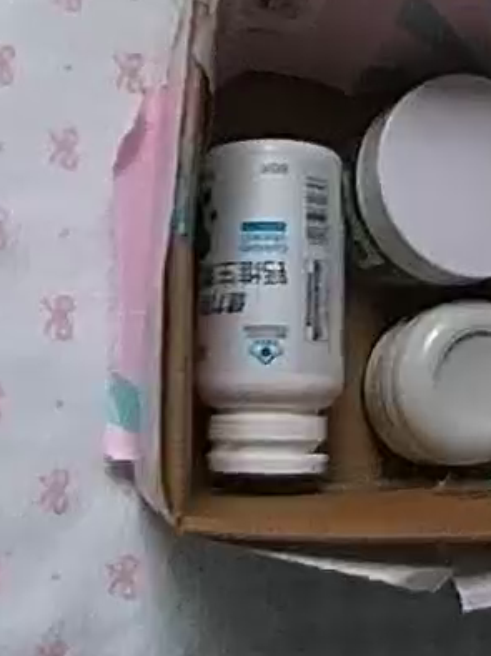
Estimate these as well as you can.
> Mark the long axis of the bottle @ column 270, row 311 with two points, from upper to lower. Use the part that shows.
column 271, row 139 and column 268, row 482
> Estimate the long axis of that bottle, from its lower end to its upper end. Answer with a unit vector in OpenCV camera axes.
[0.01, -1.00, 0.04]
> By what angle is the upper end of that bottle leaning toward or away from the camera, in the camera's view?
away from the camera by 4°
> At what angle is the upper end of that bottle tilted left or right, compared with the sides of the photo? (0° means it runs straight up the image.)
0°
